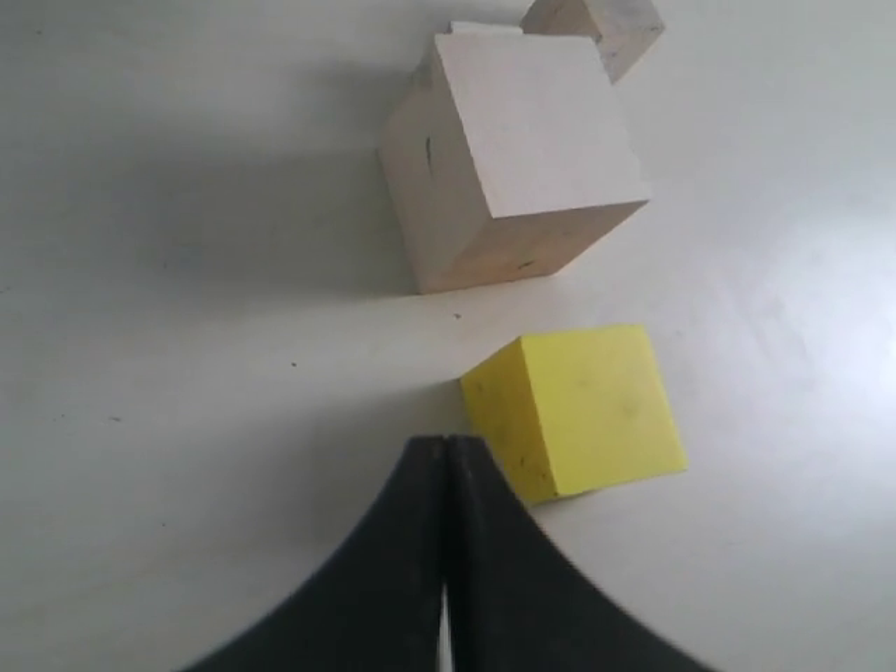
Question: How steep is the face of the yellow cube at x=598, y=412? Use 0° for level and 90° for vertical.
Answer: 1 deg

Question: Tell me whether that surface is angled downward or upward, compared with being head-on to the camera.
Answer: up

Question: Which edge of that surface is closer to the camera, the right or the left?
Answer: left

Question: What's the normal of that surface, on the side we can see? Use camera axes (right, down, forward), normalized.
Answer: x=0.38, y=-0.31, z=-0.87

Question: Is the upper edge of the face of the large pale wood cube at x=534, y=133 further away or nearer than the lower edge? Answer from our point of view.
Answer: further away

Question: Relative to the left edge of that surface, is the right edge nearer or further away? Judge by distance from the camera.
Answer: further away

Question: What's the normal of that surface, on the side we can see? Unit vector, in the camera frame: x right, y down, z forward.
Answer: x=0.37, y=-0.30, z=-0.88

